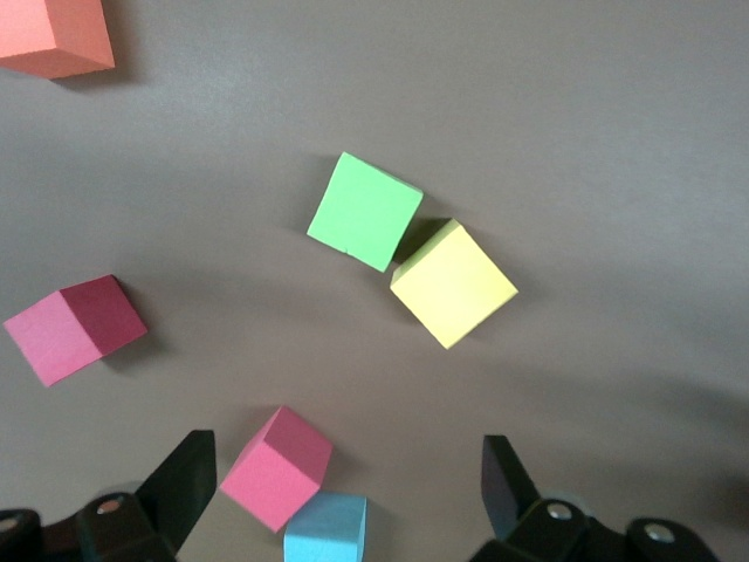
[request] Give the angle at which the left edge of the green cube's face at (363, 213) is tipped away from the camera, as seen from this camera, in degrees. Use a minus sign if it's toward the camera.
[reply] 7
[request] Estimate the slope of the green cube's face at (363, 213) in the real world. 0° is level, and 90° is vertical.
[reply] 1°.
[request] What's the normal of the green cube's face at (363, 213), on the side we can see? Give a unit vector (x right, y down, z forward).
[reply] [-0.10, 0.20, -0.97]
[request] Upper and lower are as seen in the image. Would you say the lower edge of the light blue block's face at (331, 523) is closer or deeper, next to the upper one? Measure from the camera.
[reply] Closer.
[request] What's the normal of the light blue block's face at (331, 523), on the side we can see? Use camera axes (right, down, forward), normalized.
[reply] [0.07, -0.98, -0.21]
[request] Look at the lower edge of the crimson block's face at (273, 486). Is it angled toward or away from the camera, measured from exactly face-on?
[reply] Away.
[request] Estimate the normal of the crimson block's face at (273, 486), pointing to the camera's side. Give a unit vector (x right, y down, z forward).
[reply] [-0.09, 0.22, -0.97]
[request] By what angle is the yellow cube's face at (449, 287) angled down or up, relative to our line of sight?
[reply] Down by 14°.
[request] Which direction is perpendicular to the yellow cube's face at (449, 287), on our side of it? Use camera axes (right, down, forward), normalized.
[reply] [-0.10, 0.23, -0.97]
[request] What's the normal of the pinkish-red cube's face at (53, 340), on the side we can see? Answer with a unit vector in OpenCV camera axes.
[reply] [-0.11, 0.22, -0.97]
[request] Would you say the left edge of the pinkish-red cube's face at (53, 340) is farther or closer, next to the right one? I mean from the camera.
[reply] Farther.
